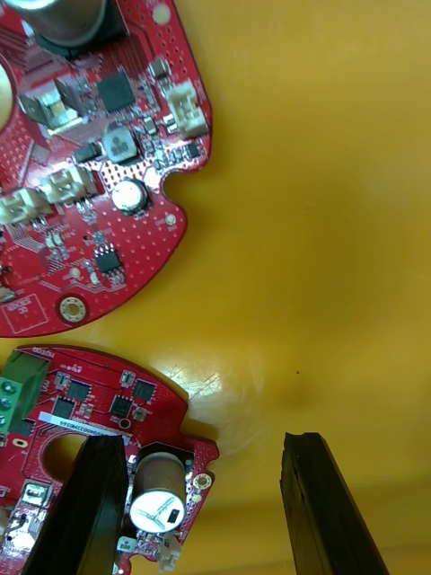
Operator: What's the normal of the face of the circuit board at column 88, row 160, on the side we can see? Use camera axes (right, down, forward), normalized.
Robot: x=-0.02, y=0.25, z=-0.97
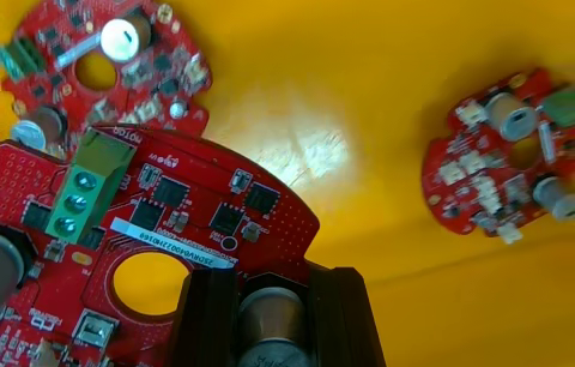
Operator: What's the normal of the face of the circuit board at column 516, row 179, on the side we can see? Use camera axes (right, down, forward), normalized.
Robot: x=0.19, y=0.59, z=-0.79
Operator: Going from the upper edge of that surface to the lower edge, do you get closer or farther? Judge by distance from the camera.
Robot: farther
